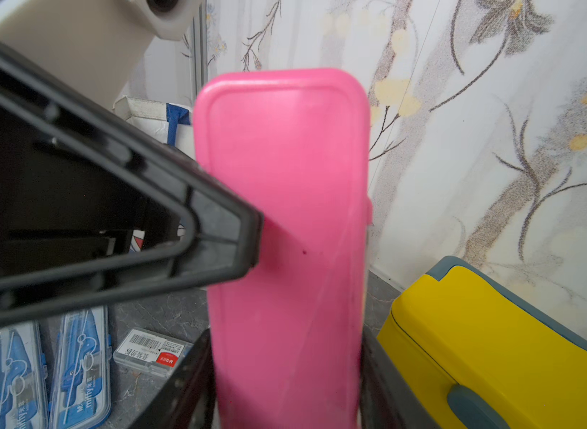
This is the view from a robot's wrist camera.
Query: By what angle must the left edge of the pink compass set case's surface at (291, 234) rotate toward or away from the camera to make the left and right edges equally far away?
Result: Turn it 2° toward the camera
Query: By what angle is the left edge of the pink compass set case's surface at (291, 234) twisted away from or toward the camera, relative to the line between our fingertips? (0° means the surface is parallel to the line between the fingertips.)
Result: 3° away
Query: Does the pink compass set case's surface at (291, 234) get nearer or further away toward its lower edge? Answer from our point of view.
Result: Further away
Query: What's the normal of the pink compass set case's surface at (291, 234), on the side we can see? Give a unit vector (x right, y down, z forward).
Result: x=-0.02, y=0.21, z=-0.98
